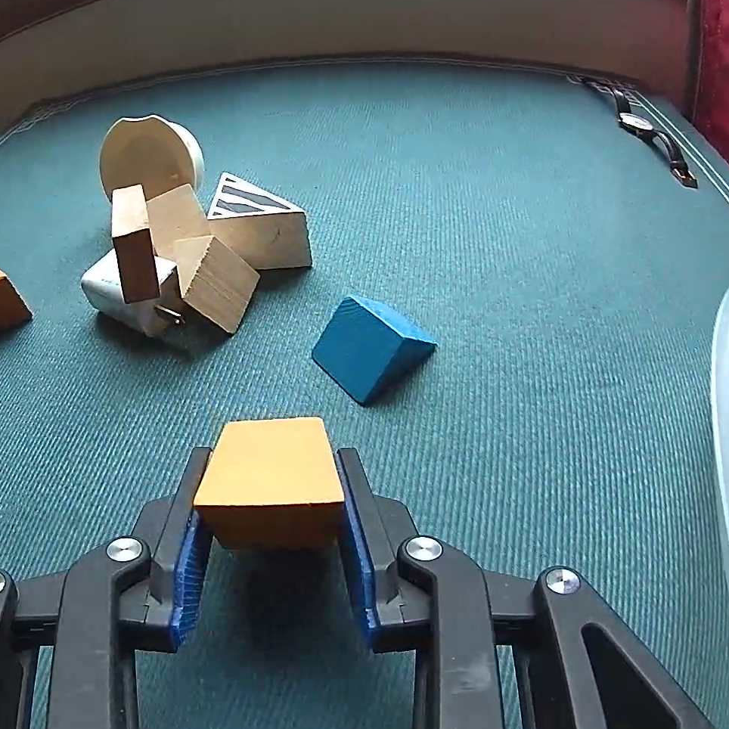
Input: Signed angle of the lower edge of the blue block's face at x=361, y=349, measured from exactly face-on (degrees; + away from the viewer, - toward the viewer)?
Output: -6
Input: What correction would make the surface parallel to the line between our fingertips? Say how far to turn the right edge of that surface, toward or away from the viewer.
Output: turn it away from the viewer by 43 deg
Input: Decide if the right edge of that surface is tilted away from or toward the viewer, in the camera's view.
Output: toward
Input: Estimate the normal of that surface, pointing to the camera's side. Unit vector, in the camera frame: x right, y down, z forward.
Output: x=-0.54, y=-0.06, z=-0.84
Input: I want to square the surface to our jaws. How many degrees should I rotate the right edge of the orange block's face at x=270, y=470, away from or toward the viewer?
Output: turn it away from the viewer by 3 deg
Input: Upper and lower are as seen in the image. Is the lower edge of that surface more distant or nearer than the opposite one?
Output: nearer
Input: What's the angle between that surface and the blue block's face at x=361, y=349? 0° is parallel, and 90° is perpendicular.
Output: 72 deg
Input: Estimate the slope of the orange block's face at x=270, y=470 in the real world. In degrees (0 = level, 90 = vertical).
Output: 35 deg
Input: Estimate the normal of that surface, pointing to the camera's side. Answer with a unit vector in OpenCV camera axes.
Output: x=0.00, y=-0.95, z=-0.31
